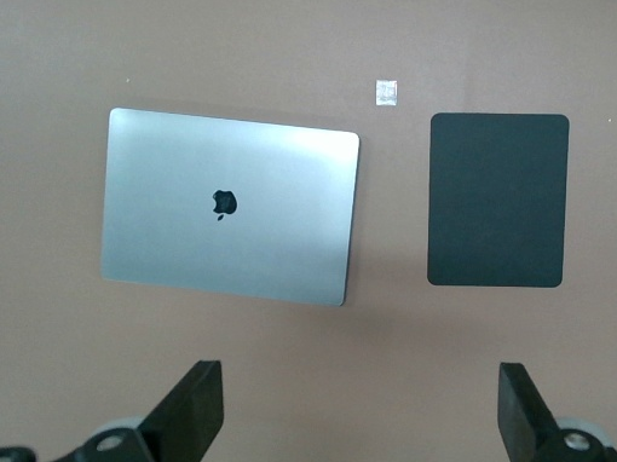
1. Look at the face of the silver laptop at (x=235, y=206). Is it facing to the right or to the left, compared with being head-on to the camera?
to the left
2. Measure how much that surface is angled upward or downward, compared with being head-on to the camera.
downward by 6°
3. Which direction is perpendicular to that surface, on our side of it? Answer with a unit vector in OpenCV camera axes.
(-0.20, 0.16, -0.97)
